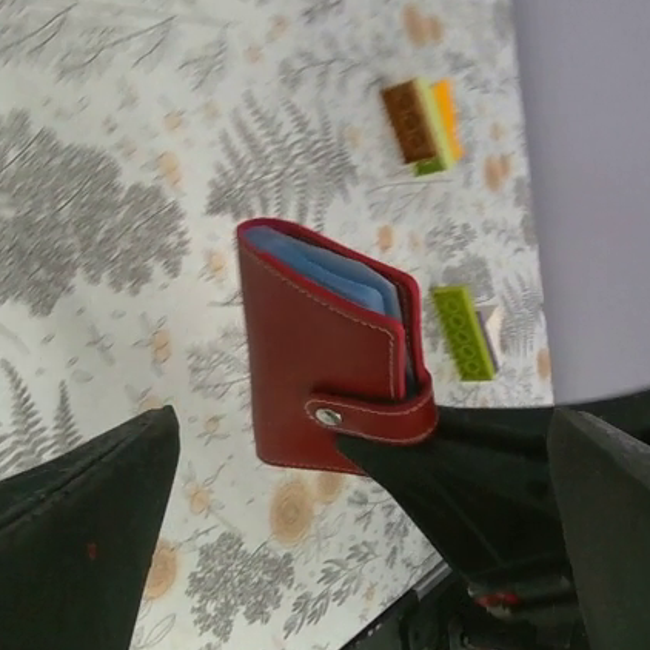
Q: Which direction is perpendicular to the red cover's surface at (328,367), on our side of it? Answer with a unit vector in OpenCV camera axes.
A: x=-0.49, y=0.52, z=-0.70
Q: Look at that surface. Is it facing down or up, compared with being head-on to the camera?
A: down
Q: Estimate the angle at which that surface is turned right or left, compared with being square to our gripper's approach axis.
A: left by 27°
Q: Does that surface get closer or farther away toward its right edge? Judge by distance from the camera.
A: closer
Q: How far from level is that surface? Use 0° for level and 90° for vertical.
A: 89°
